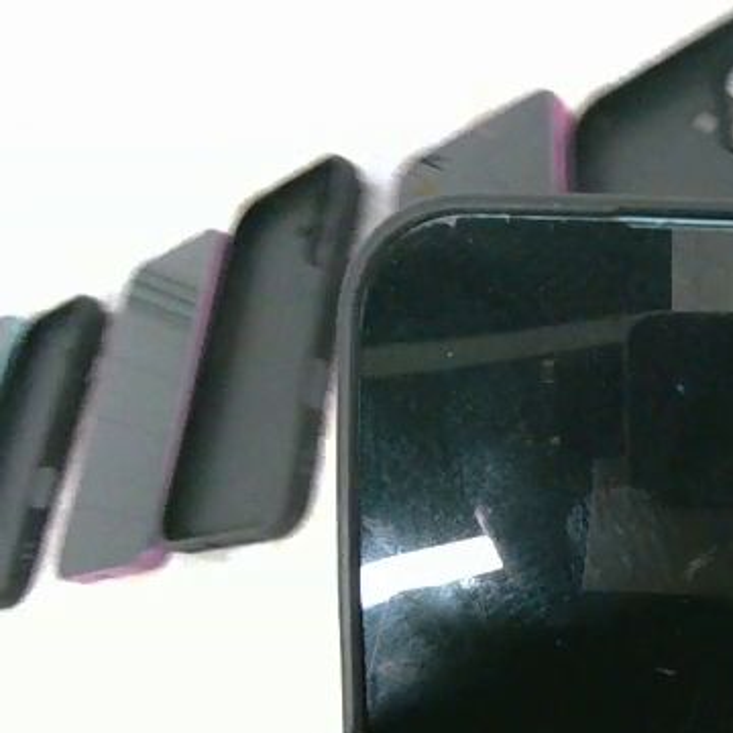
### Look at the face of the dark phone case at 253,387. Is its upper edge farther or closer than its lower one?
farther

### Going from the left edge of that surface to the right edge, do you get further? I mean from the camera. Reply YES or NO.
NO

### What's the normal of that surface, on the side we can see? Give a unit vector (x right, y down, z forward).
(-0.72, -0.40, -0.57)

